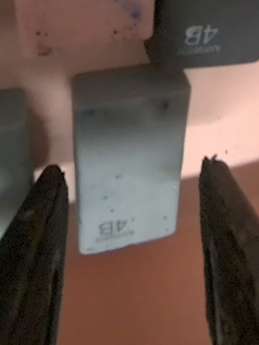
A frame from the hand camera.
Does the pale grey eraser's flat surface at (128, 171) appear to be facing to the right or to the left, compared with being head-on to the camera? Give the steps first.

Normal (right, down, forward): (0.21, 0.77, -0.61)
Result: Right

